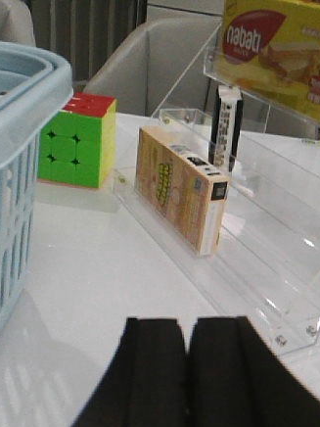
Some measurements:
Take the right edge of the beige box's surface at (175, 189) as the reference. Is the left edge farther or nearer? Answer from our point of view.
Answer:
Farther
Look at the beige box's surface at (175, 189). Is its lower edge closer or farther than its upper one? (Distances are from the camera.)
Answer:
Farther
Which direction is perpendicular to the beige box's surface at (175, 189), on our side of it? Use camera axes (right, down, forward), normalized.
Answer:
x=-0.88, y=0.12, z=-0.45
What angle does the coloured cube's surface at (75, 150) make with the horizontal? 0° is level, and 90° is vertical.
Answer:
90°
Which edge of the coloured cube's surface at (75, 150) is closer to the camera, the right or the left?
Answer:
The right edge
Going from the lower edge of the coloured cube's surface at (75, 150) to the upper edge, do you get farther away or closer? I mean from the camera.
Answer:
Closer
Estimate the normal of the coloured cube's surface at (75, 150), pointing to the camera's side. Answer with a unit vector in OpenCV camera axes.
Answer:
x=-0.11, y=0.46, z=-0.88
